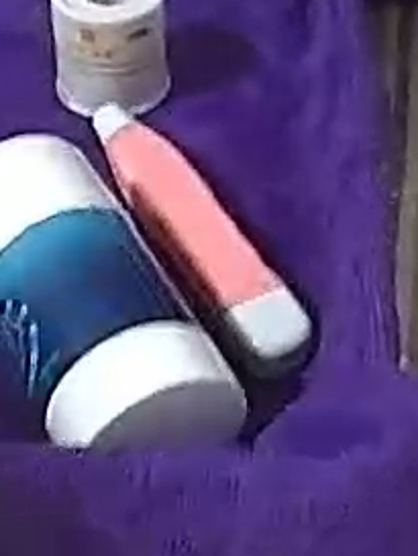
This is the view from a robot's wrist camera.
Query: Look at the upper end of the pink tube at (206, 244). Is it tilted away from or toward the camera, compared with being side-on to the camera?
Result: away from the camera
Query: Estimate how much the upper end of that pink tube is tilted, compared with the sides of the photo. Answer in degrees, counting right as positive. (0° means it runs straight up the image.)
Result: -37
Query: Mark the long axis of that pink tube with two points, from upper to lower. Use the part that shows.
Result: (115, 125) and (295, 365)
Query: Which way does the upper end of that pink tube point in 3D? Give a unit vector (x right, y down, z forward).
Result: (-0.46, -0.64, 0.61)
